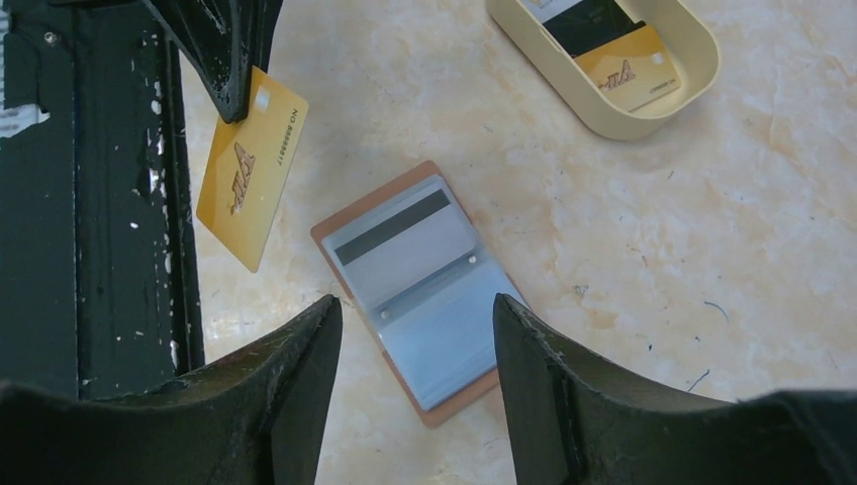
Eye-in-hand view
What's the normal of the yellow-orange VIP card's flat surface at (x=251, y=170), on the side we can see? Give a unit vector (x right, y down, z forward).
(-0.54, 0.11, -0.84)
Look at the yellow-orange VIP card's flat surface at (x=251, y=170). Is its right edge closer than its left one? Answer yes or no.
Yes
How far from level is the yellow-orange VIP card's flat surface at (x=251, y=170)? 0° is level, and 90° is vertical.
39°
